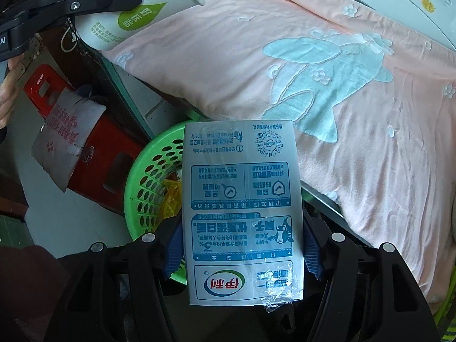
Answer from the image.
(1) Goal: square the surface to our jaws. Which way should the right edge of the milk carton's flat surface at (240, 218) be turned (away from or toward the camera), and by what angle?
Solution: turn it 1° toward the camera
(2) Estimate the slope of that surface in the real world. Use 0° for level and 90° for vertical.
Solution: 7°
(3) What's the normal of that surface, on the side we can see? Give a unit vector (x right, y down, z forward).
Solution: [-0.05, -0.20, -0.98]
